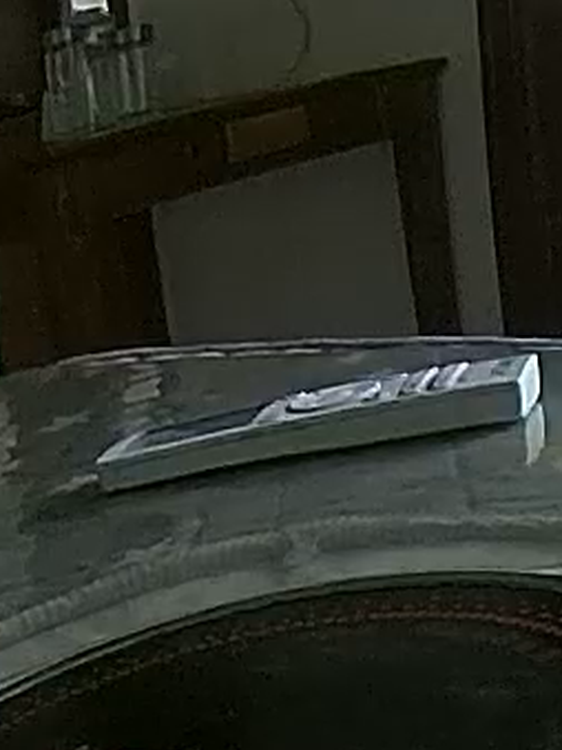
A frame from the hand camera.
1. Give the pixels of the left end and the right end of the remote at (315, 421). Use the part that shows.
(94, 470) and (538, 383)
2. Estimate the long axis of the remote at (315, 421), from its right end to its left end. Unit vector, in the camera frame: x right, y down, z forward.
[-0.96, 0.15, 0.25]
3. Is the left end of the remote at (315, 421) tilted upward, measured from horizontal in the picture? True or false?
false
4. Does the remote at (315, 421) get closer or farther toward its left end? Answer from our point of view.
farther
